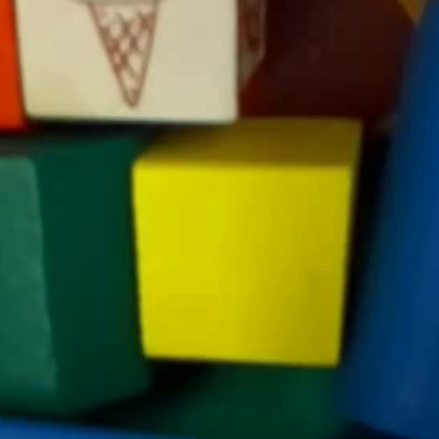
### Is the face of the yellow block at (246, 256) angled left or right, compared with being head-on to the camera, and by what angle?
11° left

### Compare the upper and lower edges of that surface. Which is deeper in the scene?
lower

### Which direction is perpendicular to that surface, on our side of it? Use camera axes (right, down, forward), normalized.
x=-0.20, y=0.28, z=-0.94

